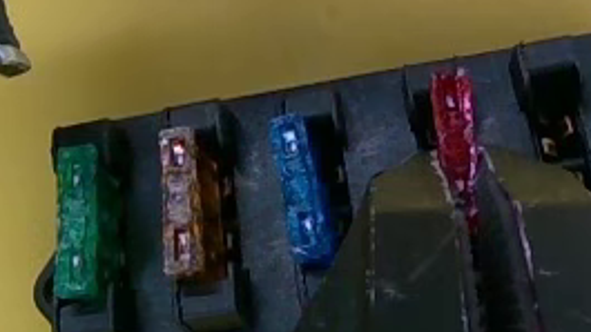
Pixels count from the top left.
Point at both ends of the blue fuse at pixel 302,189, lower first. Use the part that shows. 321,265 and 284,115
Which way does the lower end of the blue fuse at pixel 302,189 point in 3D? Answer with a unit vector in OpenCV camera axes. (0.22, 0.89, -0.41)
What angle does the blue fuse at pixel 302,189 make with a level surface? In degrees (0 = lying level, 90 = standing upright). 0 degrees
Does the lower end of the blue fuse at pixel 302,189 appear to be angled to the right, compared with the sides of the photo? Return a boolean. true
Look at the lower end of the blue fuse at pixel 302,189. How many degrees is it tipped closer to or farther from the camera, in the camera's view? 23 degrees closer
